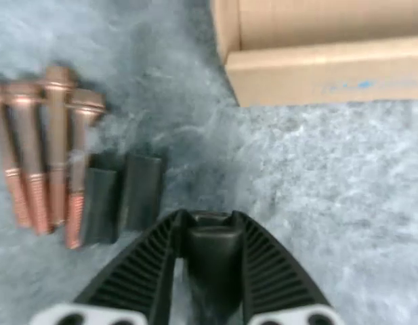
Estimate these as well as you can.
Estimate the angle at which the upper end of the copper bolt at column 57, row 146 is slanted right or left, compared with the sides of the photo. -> 0°
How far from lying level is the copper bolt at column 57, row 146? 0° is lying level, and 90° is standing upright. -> 7°
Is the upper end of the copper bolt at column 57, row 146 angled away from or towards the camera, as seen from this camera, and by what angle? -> 3° towards the camera
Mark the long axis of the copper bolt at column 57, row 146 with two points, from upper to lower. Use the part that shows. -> column 57, row 66 and column 57, row 225
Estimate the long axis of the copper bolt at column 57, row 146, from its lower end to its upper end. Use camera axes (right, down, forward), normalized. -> x=0.04, y=-1.00, z=-0.09
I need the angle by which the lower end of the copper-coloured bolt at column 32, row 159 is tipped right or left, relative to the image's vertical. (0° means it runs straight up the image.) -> 8° right
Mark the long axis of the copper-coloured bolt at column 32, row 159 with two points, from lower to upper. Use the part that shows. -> column 42, row 234 and column 21, row 82
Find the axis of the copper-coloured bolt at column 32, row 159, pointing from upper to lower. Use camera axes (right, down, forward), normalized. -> x=0.11, y=0.99, z=0.05
